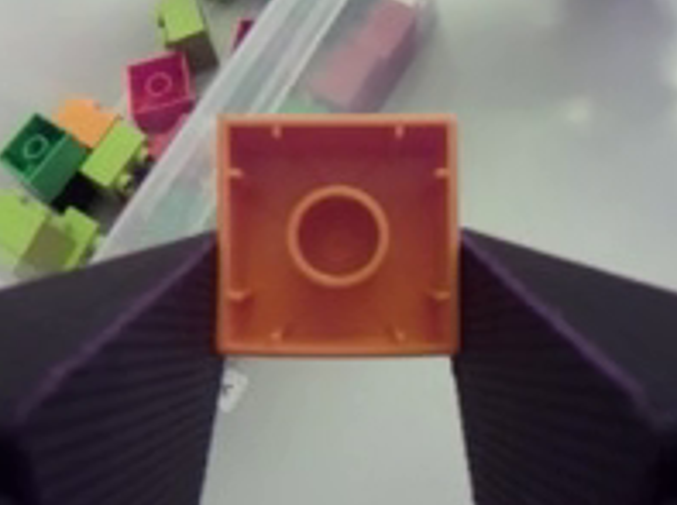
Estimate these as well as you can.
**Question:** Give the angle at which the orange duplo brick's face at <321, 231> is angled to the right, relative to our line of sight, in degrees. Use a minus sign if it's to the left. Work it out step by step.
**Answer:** Normal (right, down, forward): x=0.02, y=-0.01, z=-1.00
Result: 0

